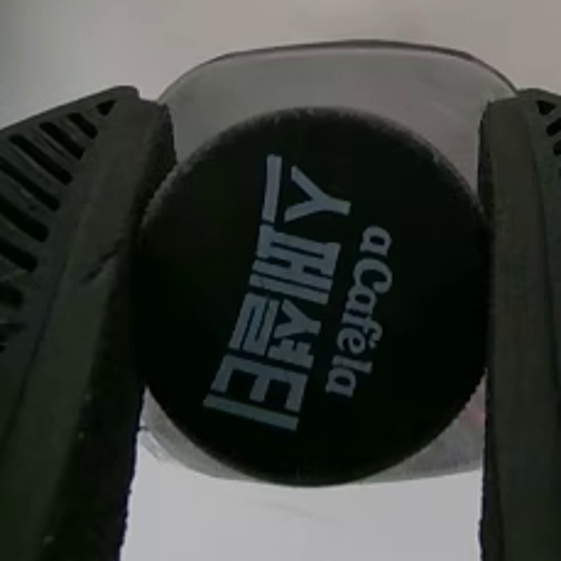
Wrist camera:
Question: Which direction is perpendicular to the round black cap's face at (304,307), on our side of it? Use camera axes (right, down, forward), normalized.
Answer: x=-0.10, y=0.10, z=-0.99

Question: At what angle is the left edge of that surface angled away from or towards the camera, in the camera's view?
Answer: Away by 4 degrees

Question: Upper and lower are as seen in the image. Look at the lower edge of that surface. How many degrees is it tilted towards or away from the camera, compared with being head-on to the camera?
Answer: Away by 7 degrees

